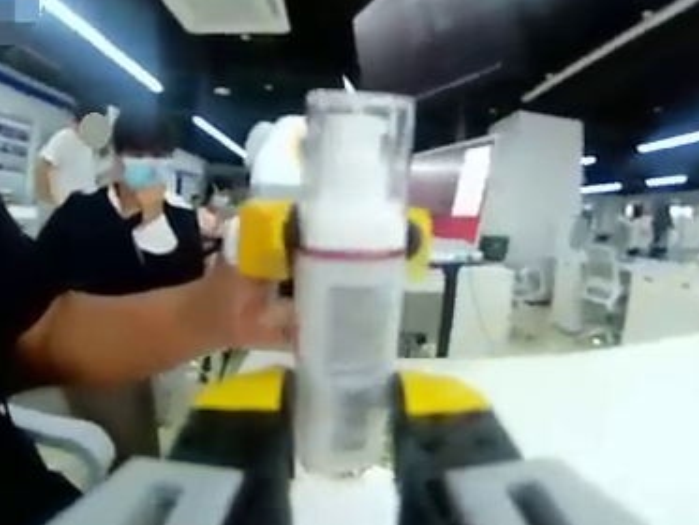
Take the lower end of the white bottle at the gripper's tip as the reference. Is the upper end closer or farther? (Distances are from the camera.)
Closer.
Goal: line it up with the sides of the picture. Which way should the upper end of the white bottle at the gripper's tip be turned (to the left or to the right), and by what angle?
Turn it 3 degrees left.
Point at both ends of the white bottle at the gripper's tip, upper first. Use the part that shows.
(357, 92) and (337, 475)
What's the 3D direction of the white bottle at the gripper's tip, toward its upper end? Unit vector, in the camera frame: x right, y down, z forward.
x=0.05, y=-0.98, z=-0.21
